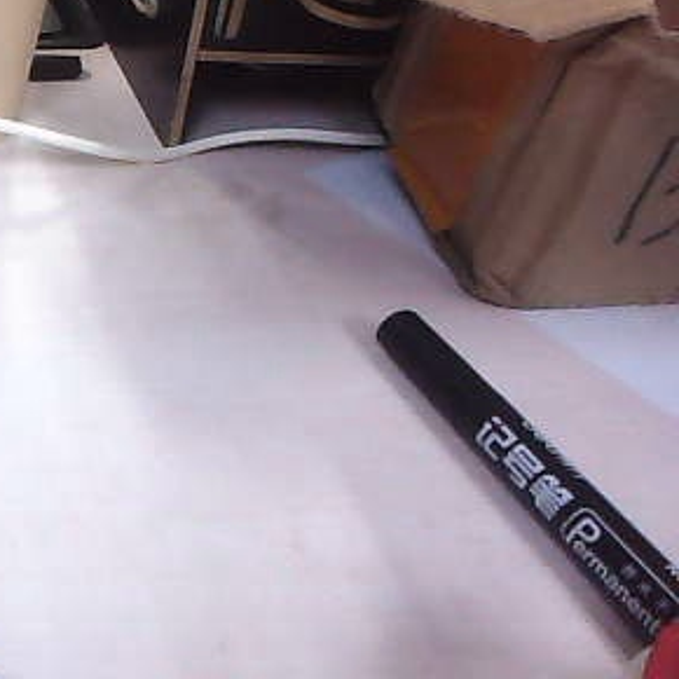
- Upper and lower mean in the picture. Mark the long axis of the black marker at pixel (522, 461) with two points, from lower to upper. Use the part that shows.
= (674, 624) and (388, 318)
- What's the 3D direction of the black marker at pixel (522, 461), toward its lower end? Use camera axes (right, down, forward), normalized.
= (0.51, 0.63, -0.58)
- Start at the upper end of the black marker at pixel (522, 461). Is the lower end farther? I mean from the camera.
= nope
